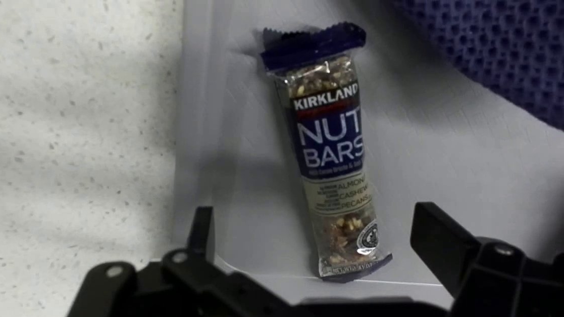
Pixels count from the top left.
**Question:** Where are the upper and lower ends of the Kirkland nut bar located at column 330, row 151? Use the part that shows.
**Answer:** column 305, row 19 and column 355, row 280

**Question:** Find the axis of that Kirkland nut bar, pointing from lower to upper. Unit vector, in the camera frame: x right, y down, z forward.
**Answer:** (-0.23, -0.87, -0.44)

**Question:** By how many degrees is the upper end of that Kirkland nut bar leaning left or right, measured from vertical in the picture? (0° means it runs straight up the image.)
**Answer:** left by 11°

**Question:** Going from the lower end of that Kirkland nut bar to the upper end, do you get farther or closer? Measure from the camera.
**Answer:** closer

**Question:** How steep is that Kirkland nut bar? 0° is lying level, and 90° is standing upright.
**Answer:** 1°

